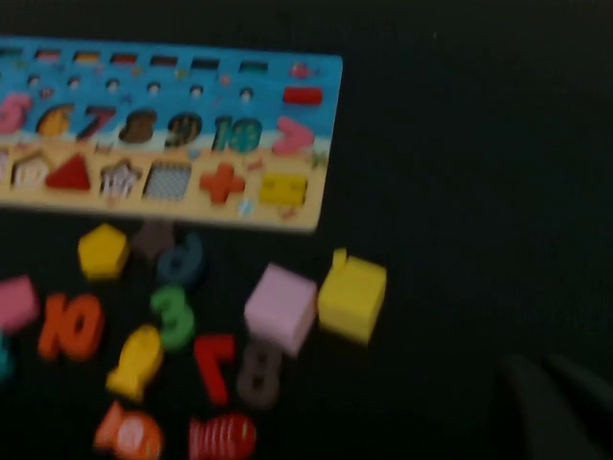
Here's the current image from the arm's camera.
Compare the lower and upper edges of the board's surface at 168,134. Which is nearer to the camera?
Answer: Lower
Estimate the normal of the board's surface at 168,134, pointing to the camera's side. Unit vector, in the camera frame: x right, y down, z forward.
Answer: (-0.02, -0.54, -0.84)
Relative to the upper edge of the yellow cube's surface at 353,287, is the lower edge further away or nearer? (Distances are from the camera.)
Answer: Nearer
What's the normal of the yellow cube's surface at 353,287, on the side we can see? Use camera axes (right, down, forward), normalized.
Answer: (-0.02, -0.53, -0.85)
